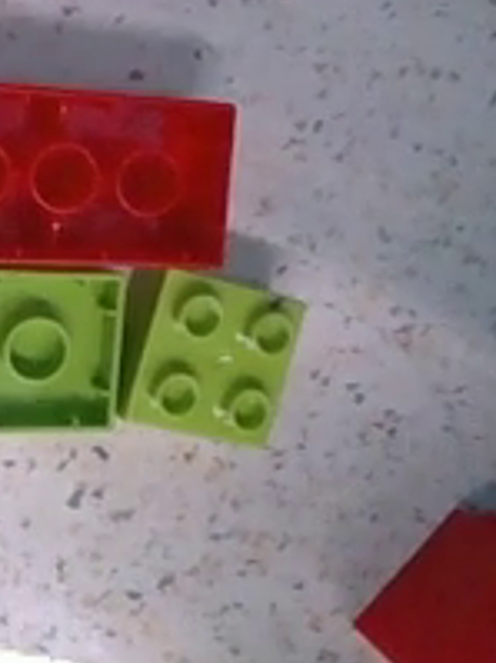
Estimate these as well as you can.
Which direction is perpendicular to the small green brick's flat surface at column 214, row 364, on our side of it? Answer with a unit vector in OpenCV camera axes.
[0.40, 0.21, -0.89]
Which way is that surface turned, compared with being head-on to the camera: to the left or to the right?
Right.
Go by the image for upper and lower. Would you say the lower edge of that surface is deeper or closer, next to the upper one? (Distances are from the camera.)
Deeper.
